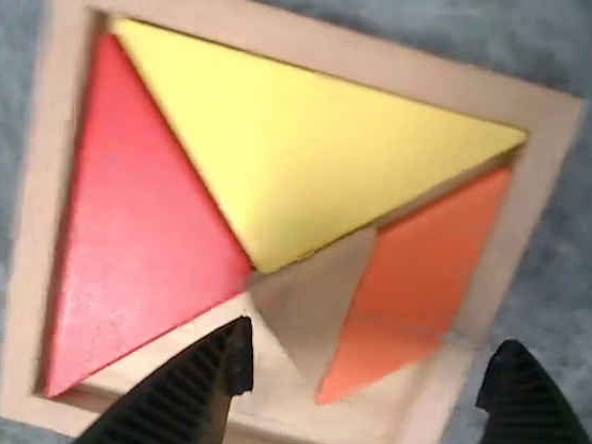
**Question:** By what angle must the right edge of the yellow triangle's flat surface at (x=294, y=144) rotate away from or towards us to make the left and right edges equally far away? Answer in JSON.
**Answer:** {"turn": "away", "degrees": 3}

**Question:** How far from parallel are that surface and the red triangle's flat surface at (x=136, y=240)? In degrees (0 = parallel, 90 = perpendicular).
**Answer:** 1°.

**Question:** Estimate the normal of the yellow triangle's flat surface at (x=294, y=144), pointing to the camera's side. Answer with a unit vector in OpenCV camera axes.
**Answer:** [-0.05, 0.23, -0.97]

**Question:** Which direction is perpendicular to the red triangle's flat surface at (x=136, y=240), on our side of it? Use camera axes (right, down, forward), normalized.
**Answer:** [-0.07, 0.22, -0.97]

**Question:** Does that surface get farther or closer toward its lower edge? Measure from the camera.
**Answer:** Farther.

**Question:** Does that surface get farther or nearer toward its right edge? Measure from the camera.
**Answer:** Nearer.

